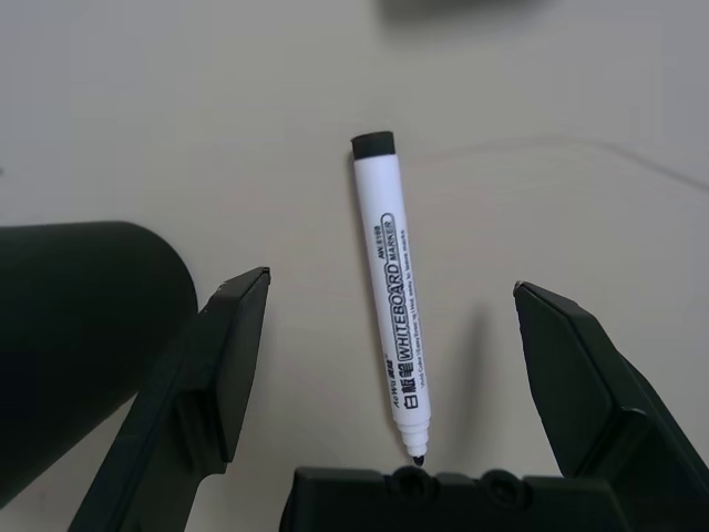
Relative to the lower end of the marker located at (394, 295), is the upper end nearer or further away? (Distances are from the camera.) nearer
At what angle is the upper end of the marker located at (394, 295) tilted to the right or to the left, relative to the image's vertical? 8 degrees to the left
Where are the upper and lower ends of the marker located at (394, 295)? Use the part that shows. (371, 133) and (418, 466)
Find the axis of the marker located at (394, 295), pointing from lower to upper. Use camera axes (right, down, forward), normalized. [-0.15, -0.98, -0.16]
